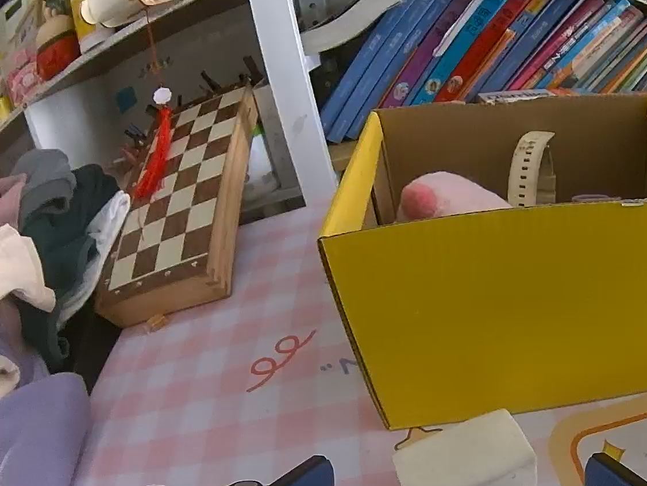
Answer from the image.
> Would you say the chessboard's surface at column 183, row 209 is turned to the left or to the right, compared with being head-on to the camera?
Left
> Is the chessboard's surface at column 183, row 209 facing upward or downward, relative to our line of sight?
Up
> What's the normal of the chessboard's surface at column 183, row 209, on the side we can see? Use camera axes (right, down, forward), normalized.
x=-0.31, y=-0.55, z=-0.77
